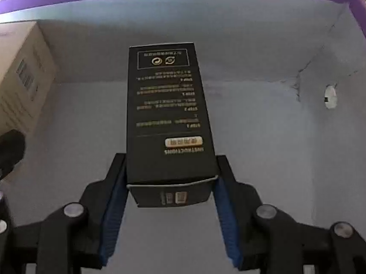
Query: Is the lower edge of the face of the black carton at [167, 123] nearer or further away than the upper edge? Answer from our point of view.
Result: Nearer.
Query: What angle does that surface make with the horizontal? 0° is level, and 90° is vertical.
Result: 12°.
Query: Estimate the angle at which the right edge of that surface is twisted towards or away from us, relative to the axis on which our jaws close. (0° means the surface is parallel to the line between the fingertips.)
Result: Towards by 1°.
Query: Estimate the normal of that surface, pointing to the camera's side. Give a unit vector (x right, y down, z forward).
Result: (0.02, -0.47, -0.88)
